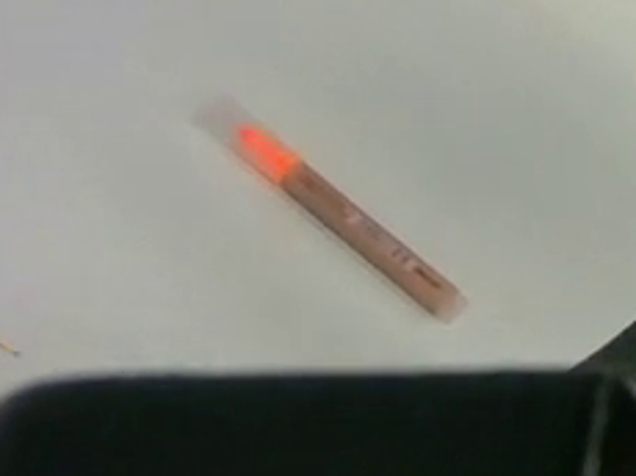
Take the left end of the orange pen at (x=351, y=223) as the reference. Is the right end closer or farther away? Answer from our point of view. Closer
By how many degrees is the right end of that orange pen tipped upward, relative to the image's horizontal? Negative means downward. -40
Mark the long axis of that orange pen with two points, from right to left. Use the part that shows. (x=457, y=311) and (x=239, y=131)
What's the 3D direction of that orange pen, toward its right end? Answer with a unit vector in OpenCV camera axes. [0.70, 0.64, -0.33]
